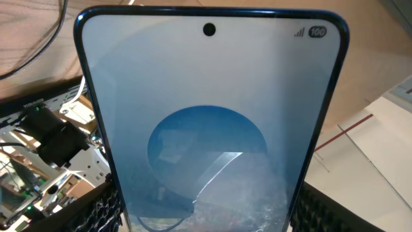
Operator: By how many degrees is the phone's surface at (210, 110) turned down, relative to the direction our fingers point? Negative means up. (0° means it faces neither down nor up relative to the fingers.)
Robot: 2
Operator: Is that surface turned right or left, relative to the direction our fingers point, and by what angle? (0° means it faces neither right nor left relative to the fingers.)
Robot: Left by 2 deg.
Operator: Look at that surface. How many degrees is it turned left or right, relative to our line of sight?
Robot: Left by 1 deg.
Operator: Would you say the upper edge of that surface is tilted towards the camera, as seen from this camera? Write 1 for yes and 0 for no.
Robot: 1
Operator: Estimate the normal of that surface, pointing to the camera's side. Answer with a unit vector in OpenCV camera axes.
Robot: (-0.04, 0.48, -0.88)
